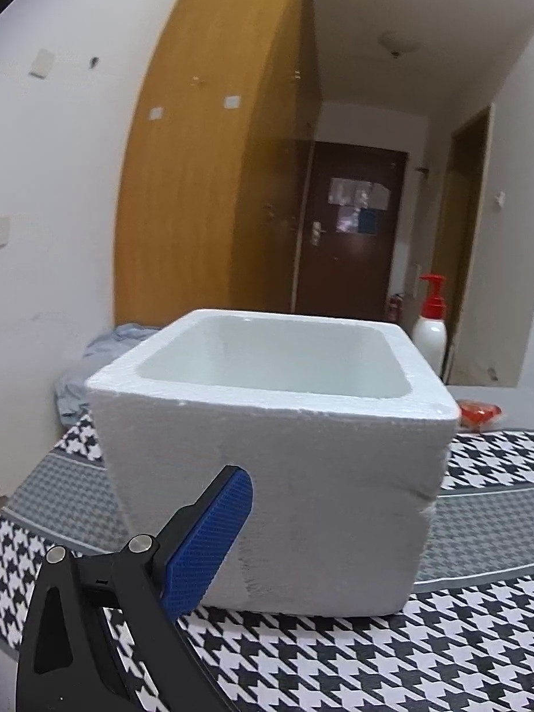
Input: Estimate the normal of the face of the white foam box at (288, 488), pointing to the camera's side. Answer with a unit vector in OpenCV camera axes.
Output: [-0.16, 0.32, -0.93]
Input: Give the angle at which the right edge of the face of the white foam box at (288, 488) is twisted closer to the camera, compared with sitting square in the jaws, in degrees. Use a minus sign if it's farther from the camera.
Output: -10
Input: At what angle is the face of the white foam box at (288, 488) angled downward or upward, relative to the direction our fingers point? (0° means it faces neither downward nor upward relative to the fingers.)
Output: down by 5 degrees
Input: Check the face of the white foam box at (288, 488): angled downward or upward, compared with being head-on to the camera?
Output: down
